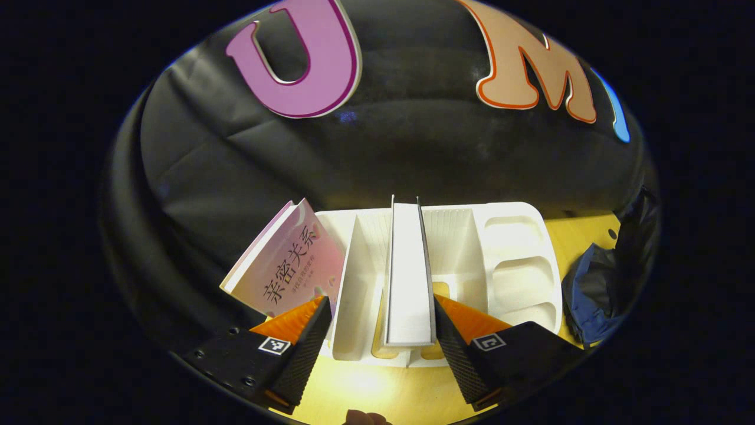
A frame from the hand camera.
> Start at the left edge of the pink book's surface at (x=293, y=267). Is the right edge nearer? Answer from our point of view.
no
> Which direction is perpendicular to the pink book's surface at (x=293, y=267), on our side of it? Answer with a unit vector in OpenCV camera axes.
x=0.92, y=-0.12, z=-0.38
